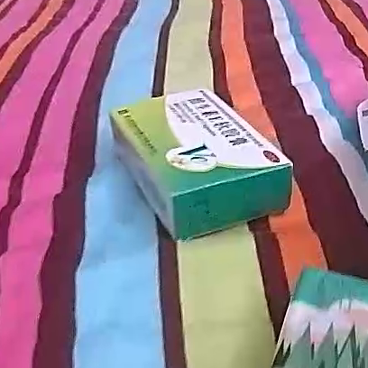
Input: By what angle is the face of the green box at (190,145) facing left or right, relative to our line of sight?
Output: 5 degrees left
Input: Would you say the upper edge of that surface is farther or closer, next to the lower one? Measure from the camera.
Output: farther
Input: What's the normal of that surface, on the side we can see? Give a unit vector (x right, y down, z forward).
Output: [-0.06, -0.81, -0.58]
